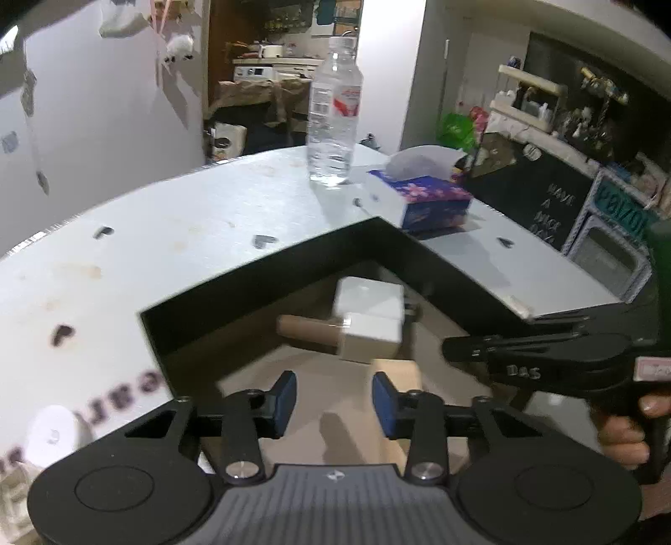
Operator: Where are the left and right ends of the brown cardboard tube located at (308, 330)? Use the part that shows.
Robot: (277, 325) and (340, 335)
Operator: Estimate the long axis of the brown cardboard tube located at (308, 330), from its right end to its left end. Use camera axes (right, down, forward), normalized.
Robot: x=-0.99, y=-0.14, z=0.08
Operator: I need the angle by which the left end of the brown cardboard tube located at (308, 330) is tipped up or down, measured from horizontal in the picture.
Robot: 9 degrees up
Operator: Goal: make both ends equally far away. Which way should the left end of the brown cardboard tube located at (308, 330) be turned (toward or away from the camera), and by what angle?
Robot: turn it 8 degrees toward the camera
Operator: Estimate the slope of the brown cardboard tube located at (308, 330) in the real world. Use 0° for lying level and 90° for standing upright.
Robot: 3 degrees
